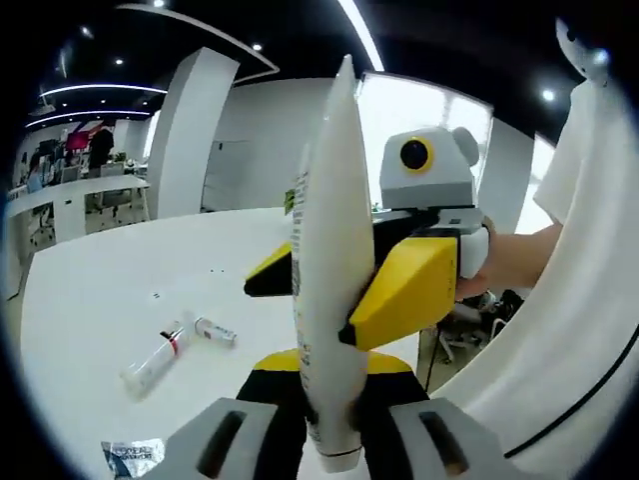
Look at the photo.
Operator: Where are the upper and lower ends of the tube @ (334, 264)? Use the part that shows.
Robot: (340, 56) and (324, 471)
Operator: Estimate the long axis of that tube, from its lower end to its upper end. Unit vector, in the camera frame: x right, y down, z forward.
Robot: x=0.03, y=-1.00, z=-0.03
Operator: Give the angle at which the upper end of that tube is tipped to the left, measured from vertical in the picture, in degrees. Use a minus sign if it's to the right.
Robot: -2
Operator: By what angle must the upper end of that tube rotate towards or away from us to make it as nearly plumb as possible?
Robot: turn it 12° towards us
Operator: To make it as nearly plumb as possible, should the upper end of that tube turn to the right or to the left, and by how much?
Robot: turn it 17° right
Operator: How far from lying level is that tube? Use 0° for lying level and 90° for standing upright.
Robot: 70°
